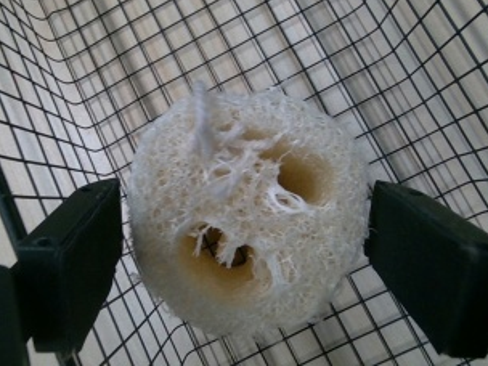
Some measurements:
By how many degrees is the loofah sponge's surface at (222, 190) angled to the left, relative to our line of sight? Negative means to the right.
-5
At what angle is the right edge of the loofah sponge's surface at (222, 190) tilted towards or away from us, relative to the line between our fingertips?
Away by 2°.
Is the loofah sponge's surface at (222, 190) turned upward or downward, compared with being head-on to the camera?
Down.
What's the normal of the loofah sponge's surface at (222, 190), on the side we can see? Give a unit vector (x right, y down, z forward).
[0.14, 0.17, -0.98]
